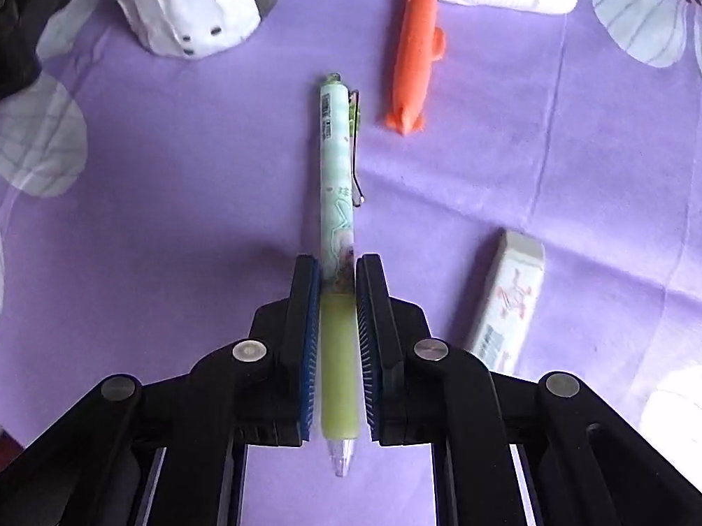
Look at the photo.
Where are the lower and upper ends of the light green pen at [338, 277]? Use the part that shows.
[342, 476] and [333, 74]
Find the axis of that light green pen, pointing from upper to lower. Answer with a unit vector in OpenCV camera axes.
(0.03, 0.97, -0.22)
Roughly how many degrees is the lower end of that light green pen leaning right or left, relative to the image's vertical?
1 degree right.
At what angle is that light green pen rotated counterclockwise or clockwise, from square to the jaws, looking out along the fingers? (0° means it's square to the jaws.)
2 degrees counterclockwise.
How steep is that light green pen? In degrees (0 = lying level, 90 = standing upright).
5 degrees.
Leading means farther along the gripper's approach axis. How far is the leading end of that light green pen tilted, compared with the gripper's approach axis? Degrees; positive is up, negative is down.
48
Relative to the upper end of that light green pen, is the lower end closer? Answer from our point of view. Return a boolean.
True
